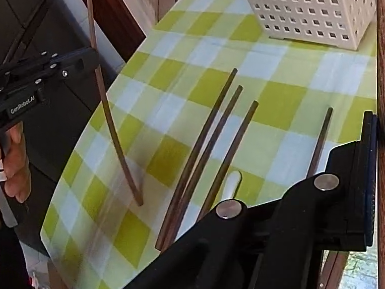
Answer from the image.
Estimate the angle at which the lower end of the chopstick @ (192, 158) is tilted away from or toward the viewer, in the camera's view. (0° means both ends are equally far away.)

12 deg toward

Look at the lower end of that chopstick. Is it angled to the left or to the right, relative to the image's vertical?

Left

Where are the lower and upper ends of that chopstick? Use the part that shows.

(157, 250) and (236, 68)

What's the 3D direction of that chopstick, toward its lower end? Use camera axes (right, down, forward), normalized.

(-0.45, 0.86, -0.22)

